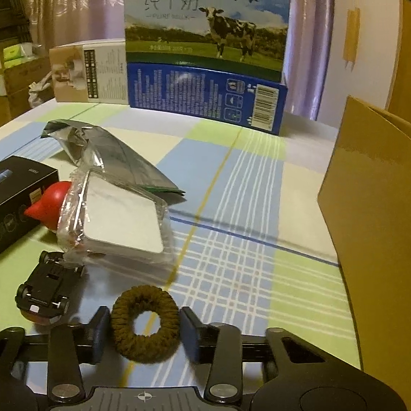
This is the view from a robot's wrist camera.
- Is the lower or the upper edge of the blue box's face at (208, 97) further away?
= Lower.
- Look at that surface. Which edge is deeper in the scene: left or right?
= Left.
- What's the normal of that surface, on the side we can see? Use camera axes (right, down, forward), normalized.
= [-0.26, 0.54, -0.80]
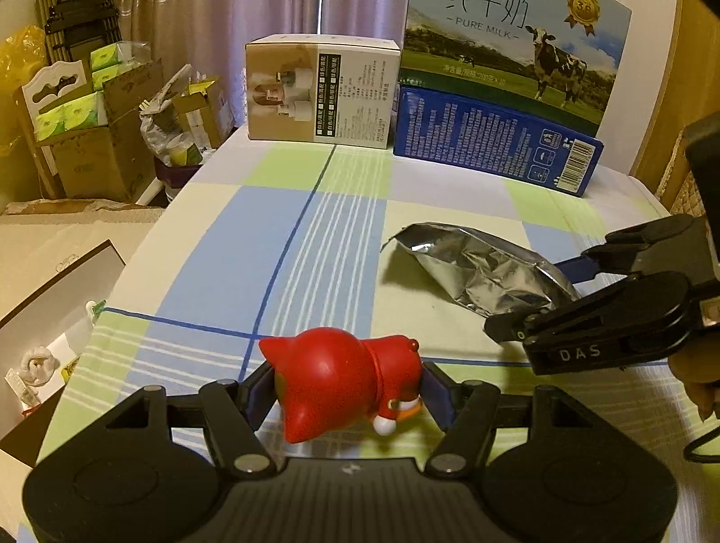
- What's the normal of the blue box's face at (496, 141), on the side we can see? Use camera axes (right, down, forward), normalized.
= [-0.10, 0.67, -0.74]
